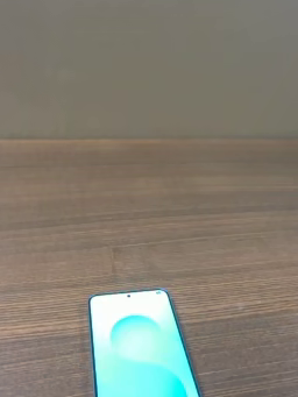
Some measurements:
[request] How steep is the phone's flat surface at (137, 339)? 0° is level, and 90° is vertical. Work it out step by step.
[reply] Normal (right, down, forward): (0.06, -0.86, -0.51)
Up: (0.08, -0.84, -0.53)
Result: 2°
